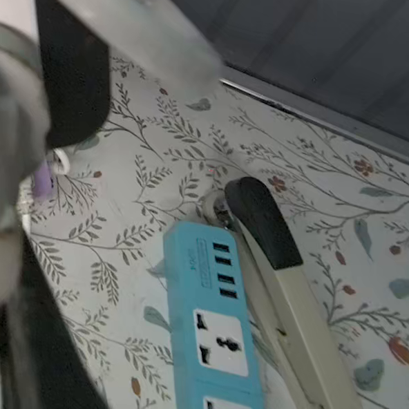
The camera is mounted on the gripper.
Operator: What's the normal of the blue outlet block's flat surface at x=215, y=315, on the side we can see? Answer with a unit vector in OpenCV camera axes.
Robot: x=0.36, y=-0.36, z=-0.86
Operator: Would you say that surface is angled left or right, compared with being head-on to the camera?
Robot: right
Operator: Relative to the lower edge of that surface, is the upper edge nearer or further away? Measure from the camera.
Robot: further away
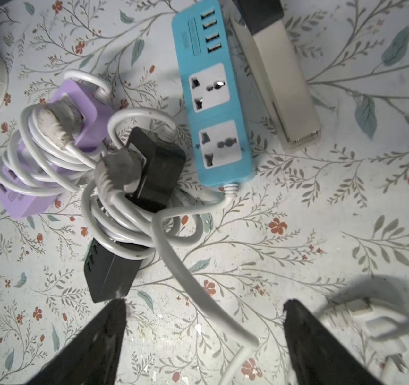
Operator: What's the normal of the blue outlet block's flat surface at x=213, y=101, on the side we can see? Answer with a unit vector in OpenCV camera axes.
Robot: x=-0.34, y=-0.03, z=-0.94
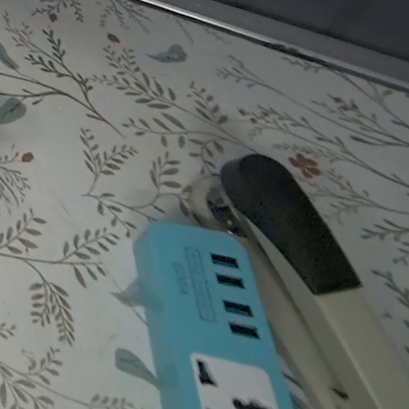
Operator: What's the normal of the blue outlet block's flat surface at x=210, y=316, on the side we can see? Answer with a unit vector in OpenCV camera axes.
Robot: x=0.35, y=-0.38, z=-0.86
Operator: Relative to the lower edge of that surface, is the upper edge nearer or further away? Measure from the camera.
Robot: further away
